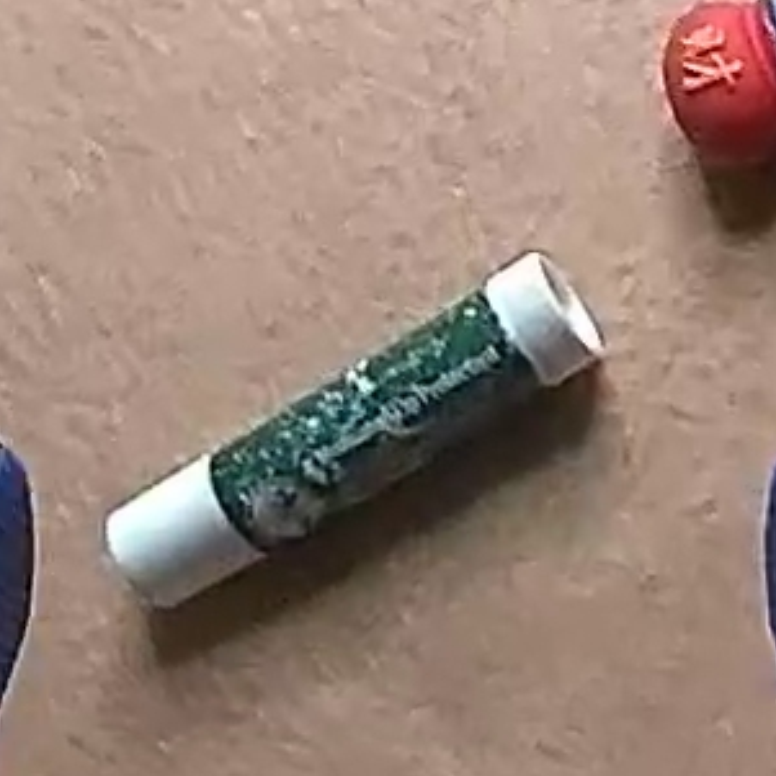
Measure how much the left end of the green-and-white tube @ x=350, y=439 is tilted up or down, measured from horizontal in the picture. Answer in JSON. {"direction": "down", "degrees": 31}
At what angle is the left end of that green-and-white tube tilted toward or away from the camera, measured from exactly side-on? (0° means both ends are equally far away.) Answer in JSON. {"direction": "away", "degrees": 19}
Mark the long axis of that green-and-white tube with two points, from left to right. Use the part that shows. x=120, y=574 and x=578, y=297
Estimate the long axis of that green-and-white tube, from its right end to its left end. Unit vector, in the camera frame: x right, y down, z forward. x=-0.81, y=0.51, z=0.28
